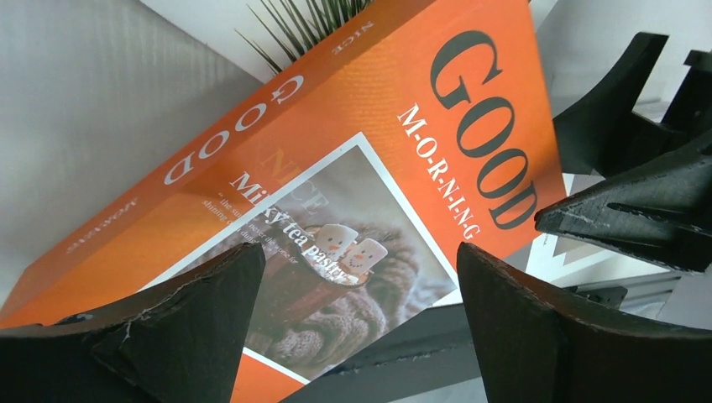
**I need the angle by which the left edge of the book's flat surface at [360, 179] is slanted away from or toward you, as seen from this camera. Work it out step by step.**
Normal (right, down, forward): [0.29, 0.55, -0.78]
Result: 20 degrees toward me

